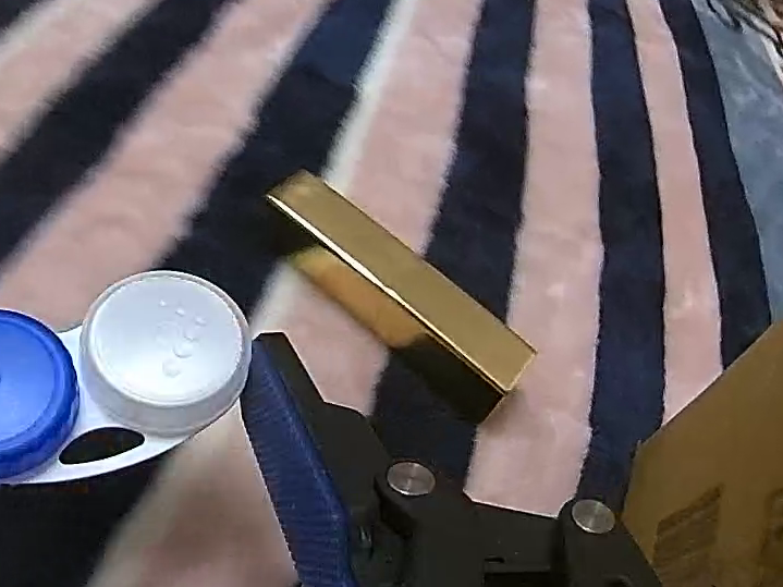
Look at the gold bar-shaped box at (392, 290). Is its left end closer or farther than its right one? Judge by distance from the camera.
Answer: farther
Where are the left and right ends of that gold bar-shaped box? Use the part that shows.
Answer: (272, 189) and (507, 394)
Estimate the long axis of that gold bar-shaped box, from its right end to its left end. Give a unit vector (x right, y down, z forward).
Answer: [-0.75, -0.63, 0.18]
